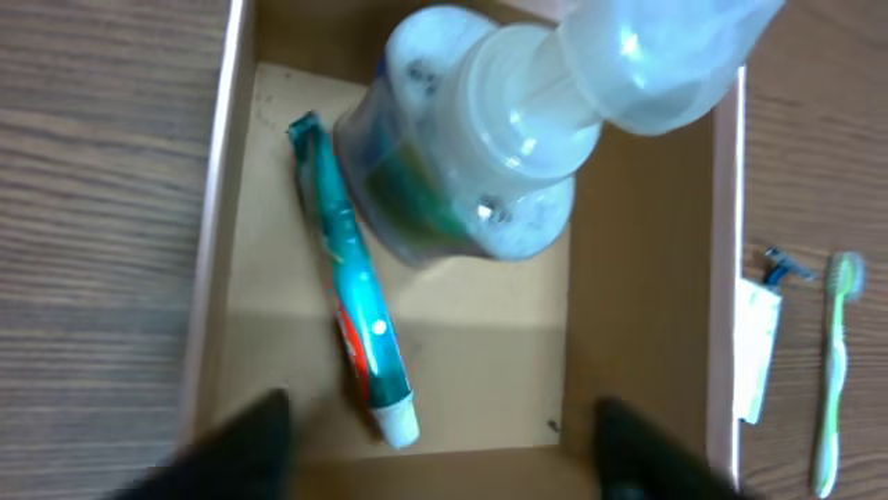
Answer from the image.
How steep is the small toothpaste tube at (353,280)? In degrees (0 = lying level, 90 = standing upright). 6 degrees
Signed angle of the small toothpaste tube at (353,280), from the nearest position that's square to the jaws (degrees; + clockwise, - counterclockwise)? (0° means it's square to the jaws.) -20
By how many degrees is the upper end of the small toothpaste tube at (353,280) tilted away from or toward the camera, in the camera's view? away by 3 degrees
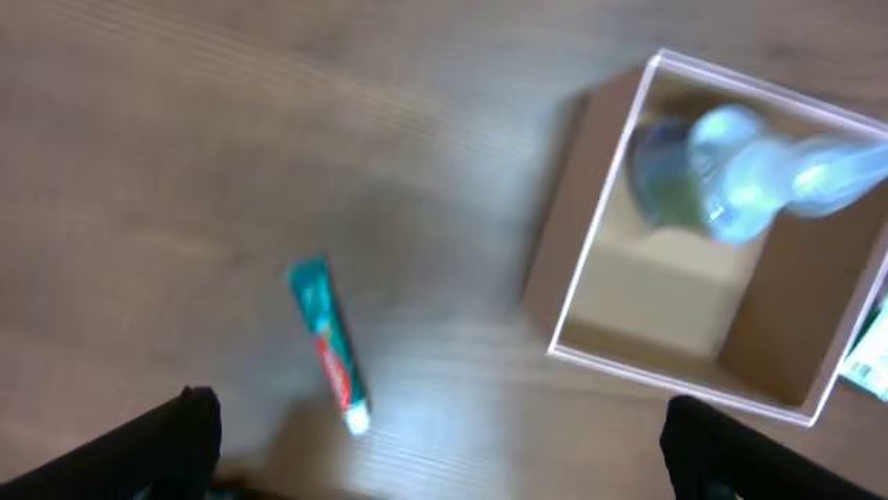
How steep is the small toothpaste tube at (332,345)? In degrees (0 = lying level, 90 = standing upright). 4 degrees
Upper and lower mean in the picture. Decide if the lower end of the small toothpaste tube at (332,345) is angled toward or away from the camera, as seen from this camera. away
